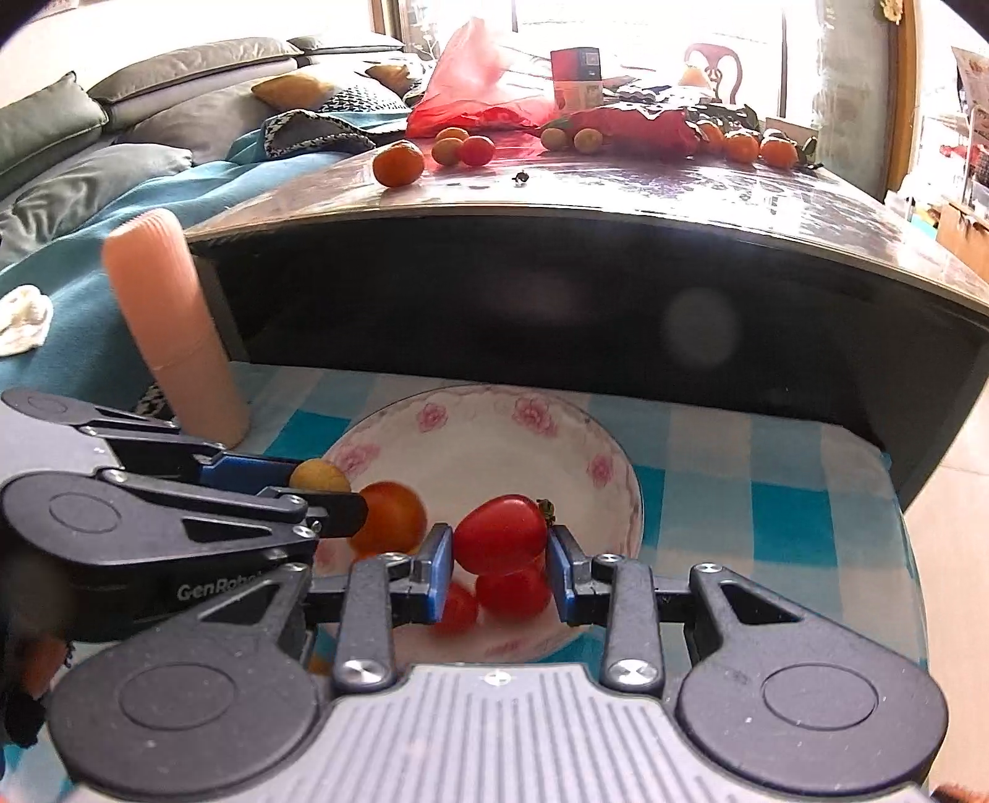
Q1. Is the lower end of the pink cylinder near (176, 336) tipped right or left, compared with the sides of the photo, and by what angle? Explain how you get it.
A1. Ends: lower (231, 449); upper (134, 218)
Result: 23° right

